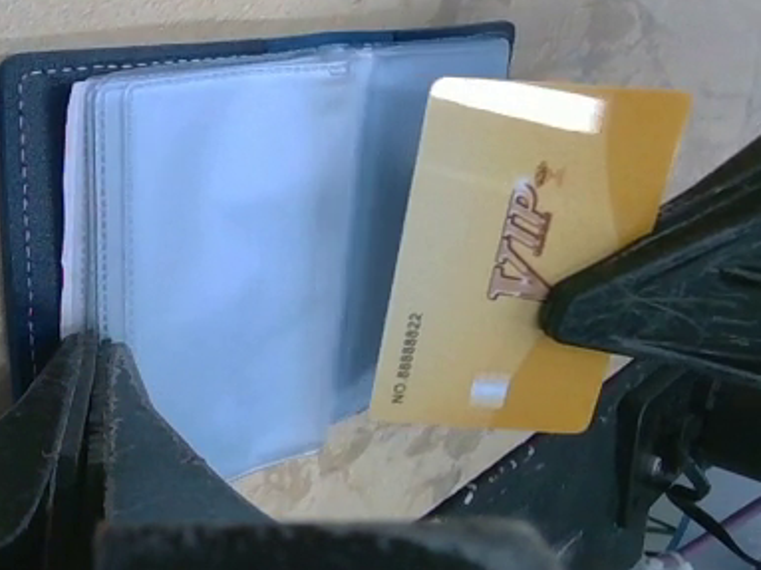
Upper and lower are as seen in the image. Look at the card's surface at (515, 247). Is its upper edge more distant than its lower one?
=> no
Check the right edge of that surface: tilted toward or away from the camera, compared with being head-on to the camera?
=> away
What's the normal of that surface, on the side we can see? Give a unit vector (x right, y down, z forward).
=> [0.29, 0.44, -0.85]
